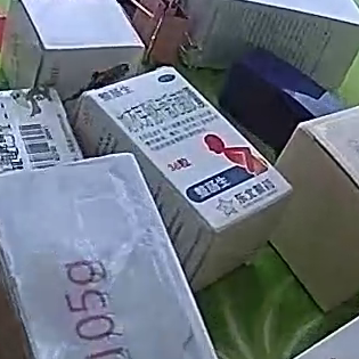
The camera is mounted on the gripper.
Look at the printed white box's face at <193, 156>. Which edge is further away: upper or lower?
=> the upper edge
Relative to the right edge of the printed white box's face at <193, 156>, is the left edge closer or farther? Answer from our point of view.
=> closer
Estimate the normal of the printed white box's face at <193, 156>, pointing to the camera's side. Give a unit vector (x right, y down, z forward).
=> x=0.30, y=-0.66, z=-0.69
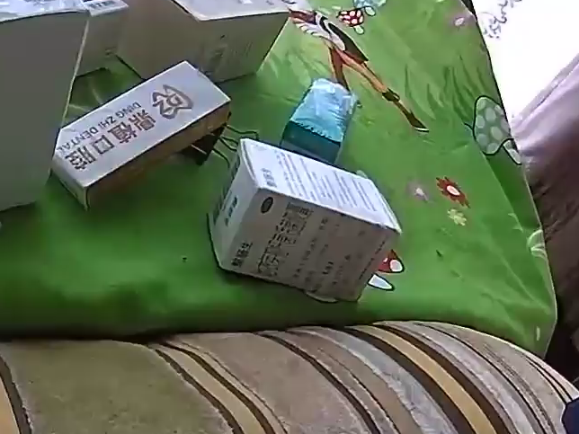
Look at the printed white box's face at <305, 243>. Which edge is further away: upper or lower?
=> the lower edge
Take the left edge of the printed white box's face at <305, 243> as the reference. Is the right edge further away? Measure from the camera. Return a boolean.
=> true
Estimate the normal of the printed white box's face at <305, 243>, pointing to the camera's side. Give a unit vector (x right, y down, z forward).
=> x=0.21, y=0.59, z=-0.78
